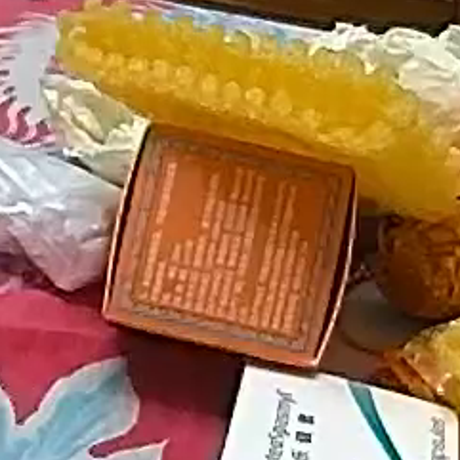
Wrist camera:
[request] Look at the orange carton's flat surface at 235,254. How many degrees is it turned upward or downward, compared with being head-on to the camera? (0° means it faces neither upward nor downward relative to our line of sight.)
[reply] 4° up
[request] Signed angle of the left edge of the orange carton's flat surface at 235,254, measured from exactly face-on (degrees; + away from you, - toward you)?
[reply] -3
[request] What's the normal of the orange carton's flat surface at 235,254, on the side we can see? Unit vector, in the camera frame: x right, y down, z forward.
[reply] [0.05, -0.09, -0.99]
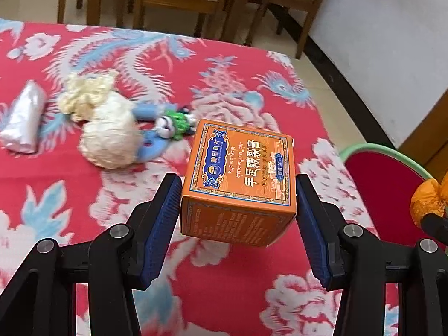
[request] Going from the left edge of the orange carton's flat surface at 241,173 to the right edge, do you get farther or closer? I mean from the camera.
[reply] farther
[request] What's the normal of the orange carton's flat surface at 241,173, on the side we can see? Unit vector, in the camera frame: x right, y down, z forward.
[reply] [0.13, -0.52, -0.84]
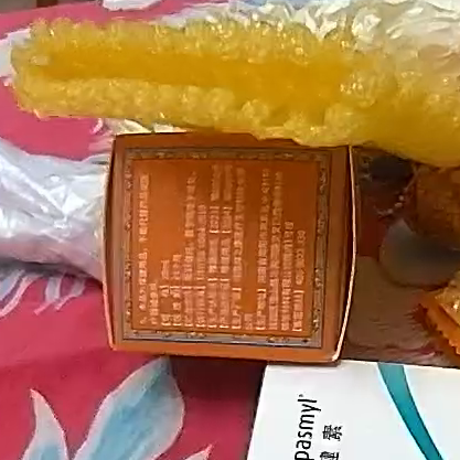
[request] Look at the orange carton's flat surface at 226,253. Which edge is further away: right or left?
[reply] left
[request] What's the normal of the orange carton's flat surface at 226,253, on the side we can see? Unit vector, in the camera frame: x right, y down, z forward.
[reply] [-0.15, 0.07, -0.99]
